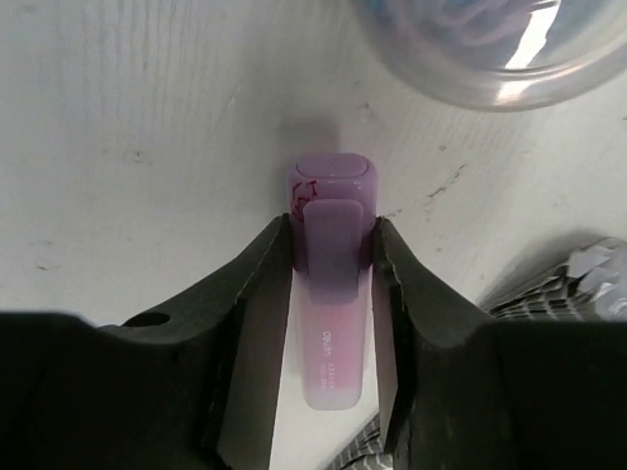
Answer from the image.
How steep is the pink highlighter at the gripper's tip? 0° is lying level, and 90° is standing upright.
3 degrees
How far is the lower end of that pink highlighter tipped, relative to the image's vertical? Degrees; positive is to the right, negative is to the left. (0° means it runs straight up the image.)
0
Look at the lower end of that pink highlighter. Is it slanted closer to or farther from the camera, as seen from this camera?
farther from the camera
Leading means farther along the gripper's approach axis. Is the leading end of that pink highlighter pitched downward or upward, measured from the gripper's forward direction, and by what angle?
upward by 70 degrees
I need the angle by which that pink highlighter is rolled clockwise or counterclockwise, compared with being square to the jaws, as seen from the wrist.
clockwise by 1 degree
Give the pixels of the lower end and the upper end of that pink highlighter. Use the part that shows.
[332, 409] and [334, 153]
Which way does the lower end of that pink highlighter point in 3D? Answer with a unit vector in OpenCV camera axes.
(0.02, 0.78, 0.62)
